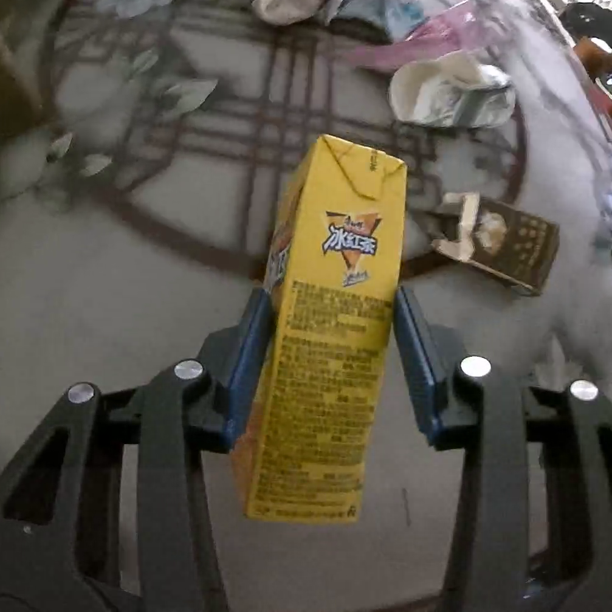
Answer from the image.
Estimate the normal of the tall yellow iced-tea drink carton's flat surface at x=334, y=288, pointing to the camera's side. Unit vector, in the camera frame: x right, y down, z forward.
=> [0.22, -0.09, -0.97]
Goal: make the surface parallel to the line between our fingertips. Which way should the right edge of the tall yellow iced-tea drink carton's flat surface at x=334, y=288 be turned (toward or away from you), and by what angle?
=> turn it 16 deg toward me
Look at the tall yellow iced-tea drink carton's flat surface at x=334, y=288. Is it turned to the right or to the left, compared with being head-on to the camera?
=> to the right
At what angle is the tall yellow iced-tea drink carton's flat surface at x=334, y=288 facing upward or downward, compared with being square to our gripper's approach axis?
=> 36 deg upward
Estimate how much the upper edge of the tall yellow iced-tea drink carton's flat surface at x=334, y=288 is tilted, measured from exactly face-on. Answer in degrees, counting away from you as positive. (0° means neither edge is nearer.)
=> 8
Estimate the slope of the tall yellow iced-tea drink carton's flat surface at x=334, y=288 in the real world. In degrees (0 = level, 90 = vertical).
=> 7 deg
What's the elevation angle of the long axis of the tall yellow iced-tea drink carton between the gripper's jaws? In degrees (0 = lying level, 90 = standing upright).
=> 9 deg
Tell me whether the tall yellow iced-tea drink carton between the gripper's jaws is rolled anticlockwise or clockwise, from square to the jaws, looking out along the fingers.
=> clockwise
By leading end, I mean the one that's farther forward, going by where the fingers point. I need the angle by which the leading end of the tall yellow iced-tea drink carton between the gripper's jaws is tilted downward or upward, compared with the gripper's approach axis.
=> 53 deg upward
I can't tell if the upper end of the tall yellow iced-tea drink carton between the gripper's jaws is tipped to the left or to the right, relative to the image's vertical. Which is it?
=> to the right
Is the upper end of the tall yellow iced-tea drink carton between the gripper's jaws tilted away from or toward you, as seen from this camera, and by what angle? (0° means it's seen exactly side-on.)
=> 2 deg away from me
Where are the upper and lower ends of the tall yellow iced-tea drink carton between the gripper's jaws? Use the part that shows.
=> x=360, y=140 and x=294, y=527
